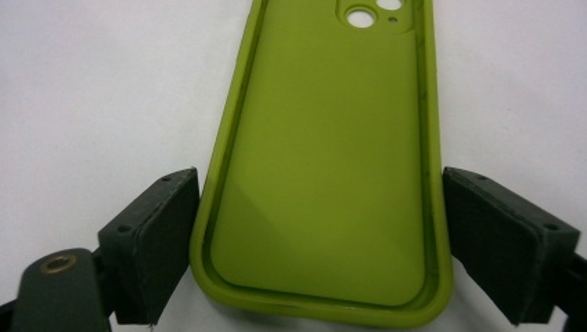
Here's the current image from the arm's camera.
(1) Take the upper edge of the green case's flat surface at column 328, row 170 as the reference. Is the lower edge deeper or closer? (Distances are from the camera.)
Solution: closer
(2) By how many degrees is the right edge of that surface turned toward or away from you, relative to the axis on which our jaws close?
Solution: 3 deg toward
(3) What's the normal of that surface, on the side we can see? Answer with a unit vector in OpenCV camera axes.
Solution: x=-0.04, y=-0.38, z=-0.92
